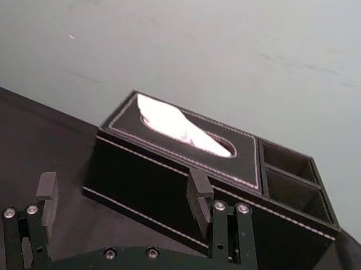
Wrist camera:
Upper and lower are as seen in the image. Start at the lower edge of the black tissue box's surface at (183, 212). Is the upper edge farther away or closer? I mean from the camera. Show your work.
Normal (right, down, forward): x=-0.19, y=0.46, z=-0.87
Result: closer
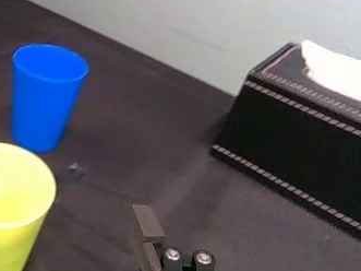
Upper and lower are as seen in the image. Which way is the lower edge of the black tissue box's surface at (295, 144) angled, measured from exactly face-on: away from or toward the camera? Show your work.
Normal (right, down, forward): x=-0.45, y=0.37, z=-0.82
Result: away from the camera
